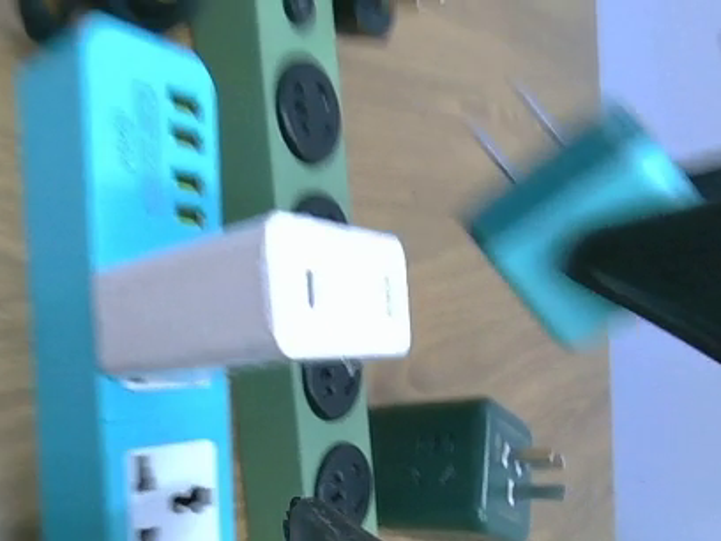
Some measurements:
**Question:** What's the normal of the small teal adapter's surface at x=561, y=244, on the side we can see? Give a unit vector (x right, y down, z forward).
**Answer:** x=-0.25, y=0.32, z=-0.91

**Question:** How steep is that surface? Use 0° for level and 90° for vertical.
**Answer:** 78 deg

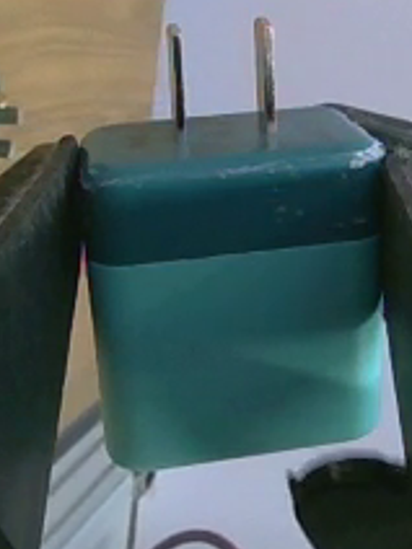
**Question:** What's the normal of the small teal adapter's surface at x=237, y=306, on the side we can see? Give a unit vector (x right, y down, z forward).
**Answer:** x=0.11, y=0.38, z=-0.92

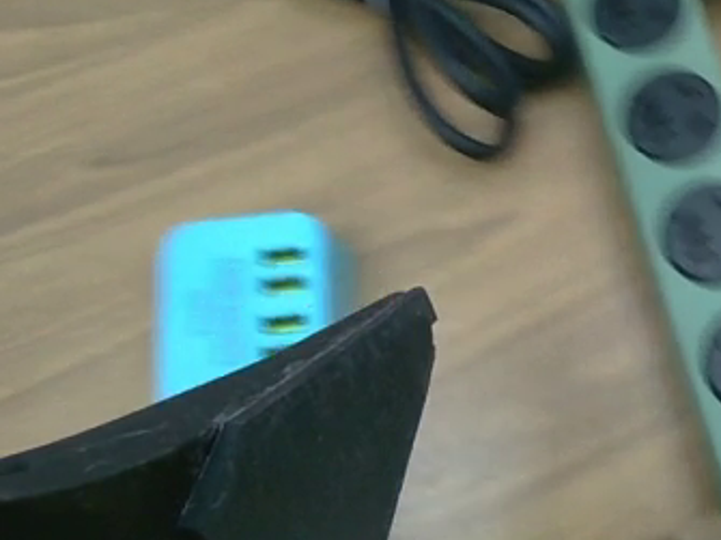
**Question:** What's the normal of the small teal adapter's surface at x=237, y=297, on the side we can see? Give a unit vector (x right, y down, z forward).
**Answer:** x=-0.22, y=-0.25, z=-0.94

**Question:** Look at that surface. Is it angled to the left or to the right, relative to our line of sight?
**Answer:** left

